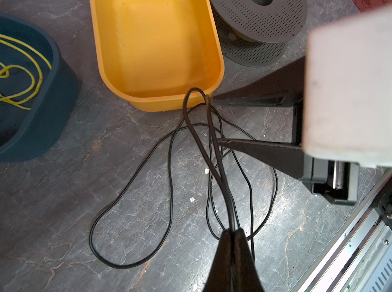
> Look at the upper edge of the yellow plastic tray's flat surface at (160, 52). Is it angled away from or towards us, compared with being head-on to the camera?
Away
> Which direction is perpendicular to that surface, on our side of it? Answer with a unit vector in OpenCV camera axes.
[0.04, -0.19, -0.98]
